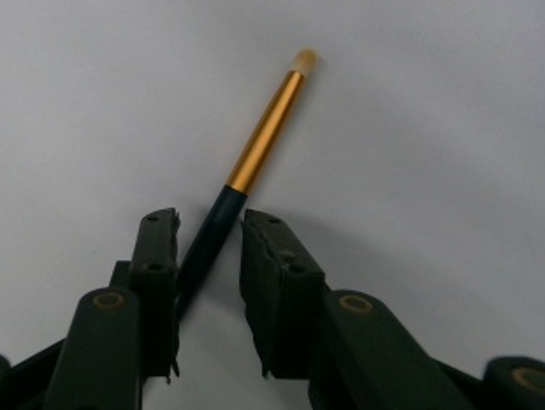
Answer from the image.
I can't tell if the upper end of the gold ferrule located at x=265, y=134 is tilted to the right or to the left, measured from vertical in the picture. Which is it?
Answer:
right
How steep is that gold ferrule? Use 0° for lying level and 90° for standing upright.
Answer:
0 degrees
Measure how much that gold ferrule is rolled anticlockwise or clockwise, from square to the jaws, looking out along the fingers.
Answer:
clockwise by 27 degrees
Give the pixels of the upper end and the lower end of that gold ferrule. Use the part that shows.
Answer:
x=298, y=73 and x=236, y=189
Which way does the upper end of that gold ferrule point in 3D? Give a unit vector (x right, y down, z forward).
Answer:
(0.47, -0.88, 0.03)
